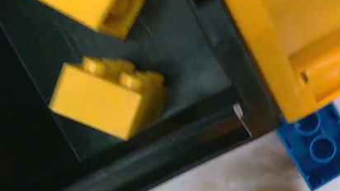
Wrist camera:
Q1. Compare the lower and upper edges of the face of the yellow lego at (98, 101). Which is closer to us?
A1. Upper

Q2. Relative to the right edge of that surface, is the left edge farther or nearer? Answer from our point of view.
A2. Farther

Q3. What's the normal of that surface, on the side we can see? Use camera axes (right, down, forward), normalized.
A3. [-0.22, 0.12, -0.97]

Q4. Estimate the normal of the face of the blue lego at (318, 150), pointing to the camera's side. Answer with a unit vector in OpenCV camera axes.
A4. [-0.26, 0.06, -0.96]

